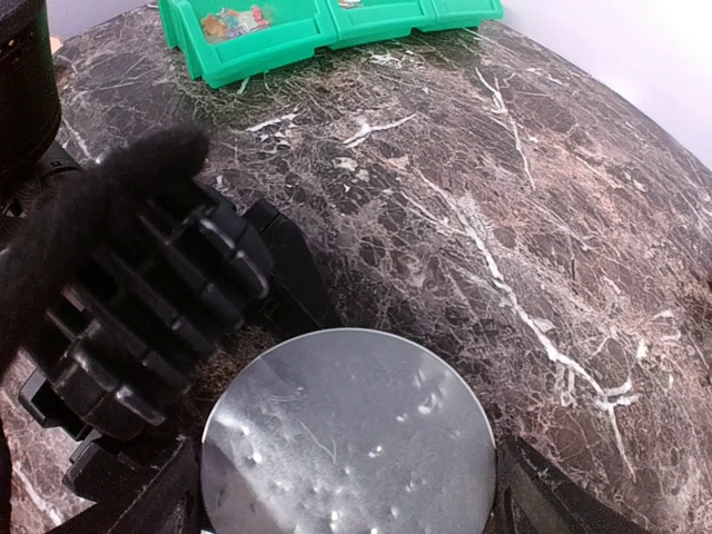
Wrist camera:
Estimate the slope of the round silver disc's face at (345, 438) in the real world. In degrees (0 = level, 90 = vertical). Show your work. Normal (right, down, forward): x=0.04, y=-0.52, z=-0.86
Up: x=0.07, y=-0.53, z=-0.85
Result: 2 degrees
